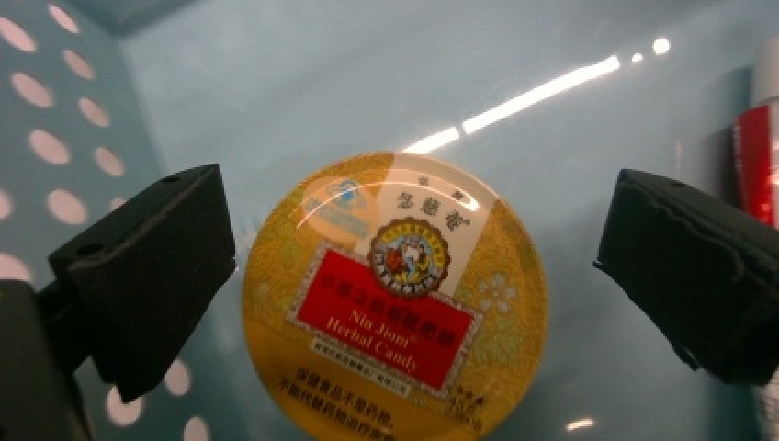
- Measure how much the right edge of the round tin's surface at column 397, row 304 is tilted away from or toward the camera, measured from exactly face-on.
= 6° toward the camera.
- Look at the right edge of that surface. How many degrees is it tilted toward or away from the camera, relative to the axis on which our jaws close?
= 7° toward the camera.
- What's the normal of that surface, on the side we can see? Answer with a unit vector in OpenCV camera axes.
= (-0.12, -0.07, -0.99)
